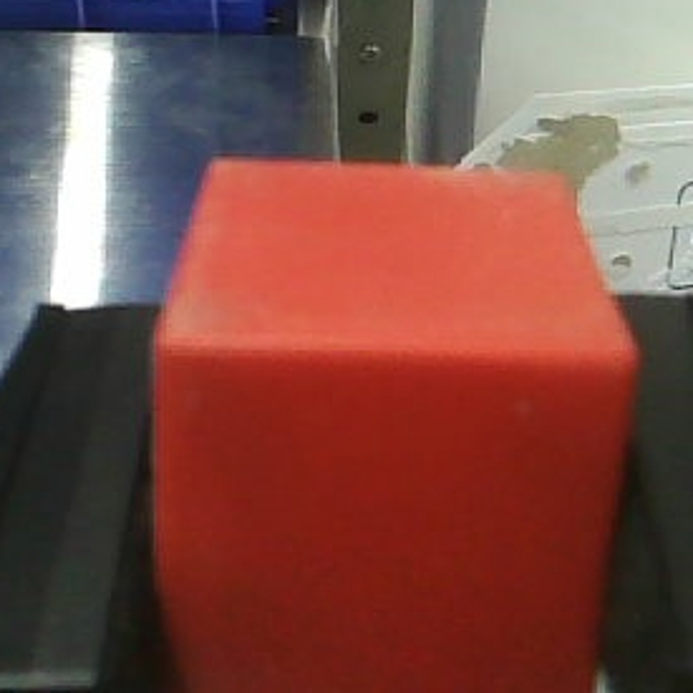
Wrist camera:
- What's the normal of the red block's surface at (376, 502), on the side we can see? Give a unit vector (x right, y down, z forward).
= x=0.04, y=0.53, z=-0.84
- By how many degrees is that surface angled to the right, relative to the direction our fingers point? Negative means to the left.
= 3
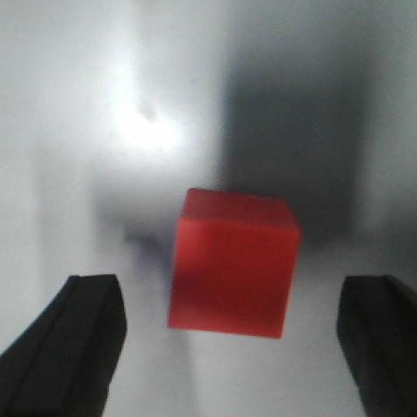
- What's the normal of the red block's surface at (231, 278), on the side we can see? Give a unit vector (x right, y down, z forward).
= x=-0.08, y=0.26, z=-0.96
